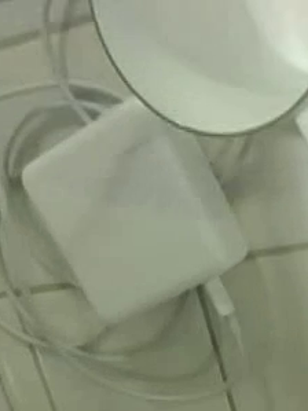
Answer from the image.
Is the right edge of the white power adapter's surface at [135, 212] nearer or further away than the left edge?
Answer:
nearer
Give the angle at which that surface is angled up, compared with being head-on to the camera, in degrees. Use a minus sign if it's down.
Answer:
-16
